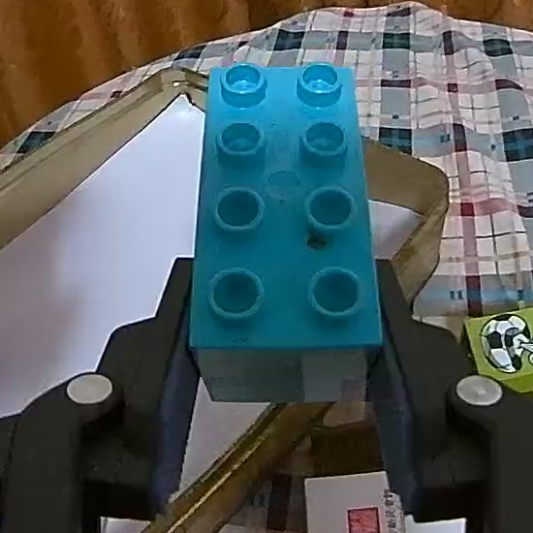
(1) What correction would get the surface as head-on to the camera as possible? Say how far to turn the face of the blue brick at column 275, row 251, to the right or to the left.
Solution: turn it to the right by 3°
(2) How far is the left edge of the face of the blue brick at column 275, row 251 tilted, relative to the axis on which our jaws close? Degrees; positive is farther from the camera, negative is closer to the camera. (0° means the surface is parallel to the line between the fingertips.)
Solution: 2
